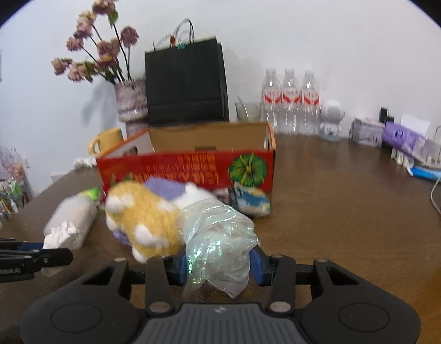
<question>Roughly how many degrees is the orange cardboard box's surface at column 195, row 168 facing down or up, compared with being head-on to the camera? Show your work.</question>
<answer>Normal (right, down, forward): (-0.17, 0.45, -0.88)
Result: 27 degrees down</answer>
